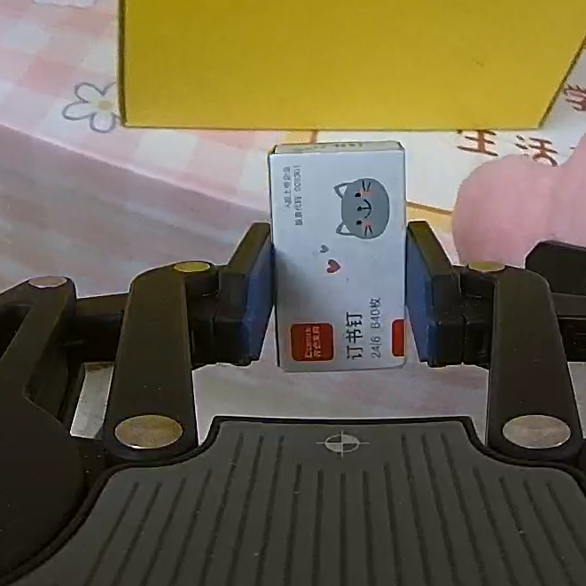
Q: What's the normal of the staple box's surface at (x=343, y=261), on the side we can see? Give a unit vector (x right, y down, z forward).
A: [-0.03, 0.23, -0.97]
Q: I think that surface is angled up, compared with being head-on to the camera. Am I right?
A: No
